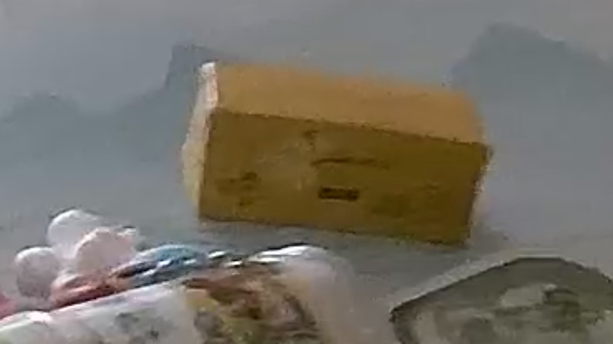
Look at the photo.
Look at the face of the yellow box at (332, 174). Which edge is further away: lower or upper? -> Lower.
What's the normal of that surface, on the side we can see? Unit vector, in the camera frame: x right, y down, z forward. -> x=0.04, y=0.47, z=-0.88
